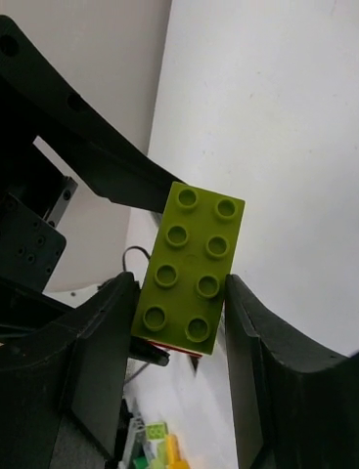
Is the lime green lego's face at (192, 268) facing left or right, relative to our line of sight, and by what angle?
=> 0 deg.
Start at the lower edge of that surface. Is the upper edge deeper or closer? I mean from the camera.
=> Deeper.
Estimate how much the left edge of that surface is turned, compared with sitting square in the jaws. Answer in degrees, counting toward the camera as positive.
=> 1
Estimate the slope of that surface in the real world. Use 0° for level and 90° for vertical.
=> 69 deg.
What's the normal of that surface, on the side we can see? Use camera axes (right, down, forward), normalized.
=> [-0.02, -0.34, -0.94]
